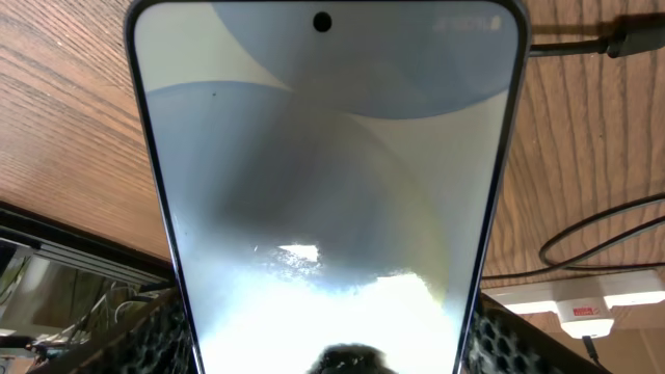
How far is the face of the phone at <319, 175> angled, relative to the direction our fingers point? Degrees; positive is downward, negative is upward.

1

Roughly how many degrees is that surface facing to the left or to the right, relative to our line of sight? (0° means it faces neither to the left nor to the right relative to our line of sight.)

4 deg left

